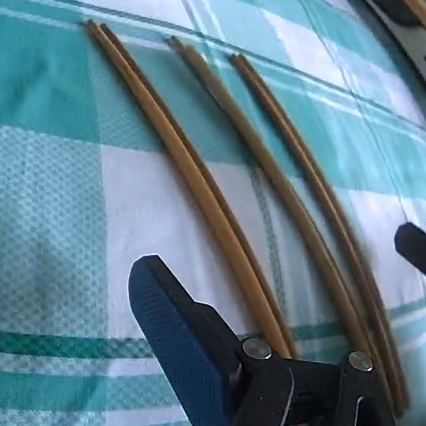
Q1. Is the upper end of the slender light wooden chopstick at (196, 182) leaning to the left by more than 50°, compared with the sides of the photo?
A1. no

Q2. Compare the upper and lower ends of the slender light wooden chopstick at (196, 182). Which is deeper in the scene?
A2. upper

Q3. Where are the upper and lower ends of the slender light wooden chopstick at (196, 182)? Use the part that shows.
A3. (90, 20) and (277, 355)

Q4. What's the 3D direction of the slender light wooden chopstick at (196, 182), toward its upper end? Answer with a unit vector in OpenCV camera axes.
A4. [-0.50, -0.85, 0.17]

